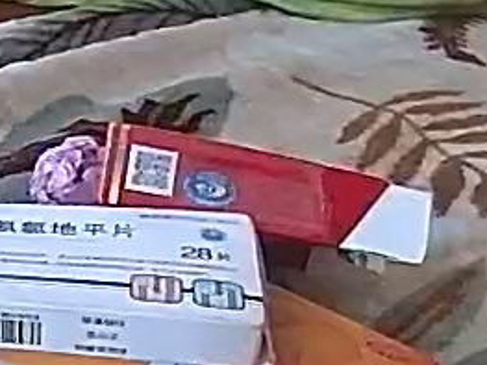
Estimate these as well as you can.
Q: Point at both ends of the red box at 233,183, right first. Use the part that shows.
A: 429,231 and 35,143
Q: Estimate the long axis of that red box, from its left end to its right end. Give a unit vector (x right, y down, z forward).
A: [0.97, 0.21, 0.08]
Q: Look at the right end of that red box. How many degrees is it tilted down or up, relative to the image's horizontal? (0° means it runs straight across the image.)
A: Down by 13 deg.
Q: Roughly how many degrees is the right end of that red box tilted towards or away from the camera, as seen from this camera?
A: Away from the camera by 4 deg.
